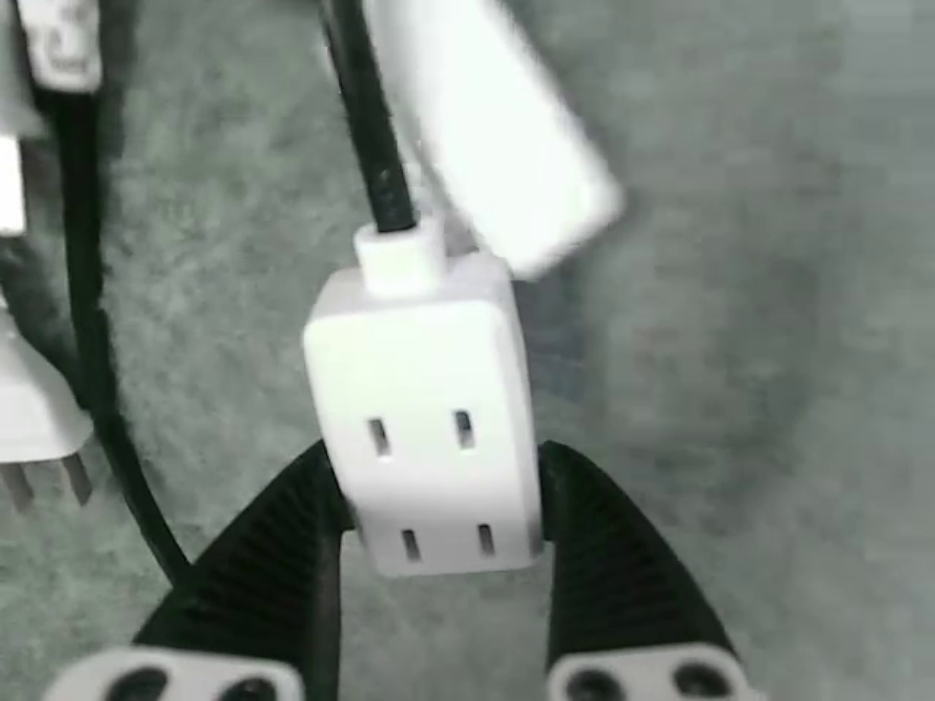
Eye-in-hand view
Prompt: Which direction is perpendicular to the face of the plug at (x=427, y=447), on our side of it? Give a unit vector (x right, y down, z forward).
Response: (0.01, 0.42, -0.91)

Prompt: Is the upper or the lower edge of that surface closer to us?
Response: The upper edge

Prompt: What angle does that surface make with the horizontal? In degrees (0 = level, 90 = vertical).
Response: 4 degrees

